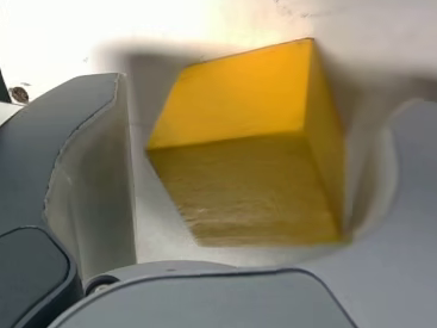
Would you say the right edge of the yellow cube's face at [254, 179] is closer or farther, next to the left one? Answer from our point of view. Closer.
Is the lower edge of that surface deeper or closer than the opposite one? Deeper.
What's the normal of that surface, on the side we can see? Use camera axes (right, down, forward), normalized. x=-0.17, y=0.70, z=-0.69
